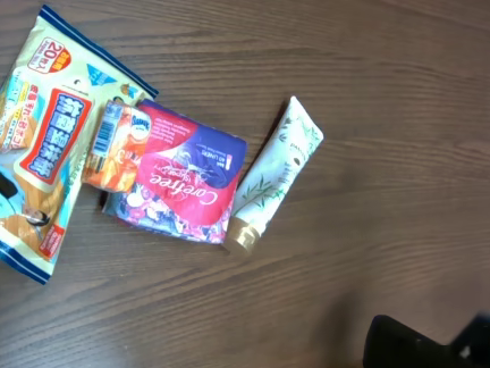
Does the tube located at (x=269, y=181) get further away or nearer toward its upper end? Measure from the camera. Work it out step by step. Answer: Ends: upper (x=313, y=105); lower (x=228, y=250)
Axis, lower to upper (right, down, forward): (0.45, -0.75, 0.48)
Result: Further away.
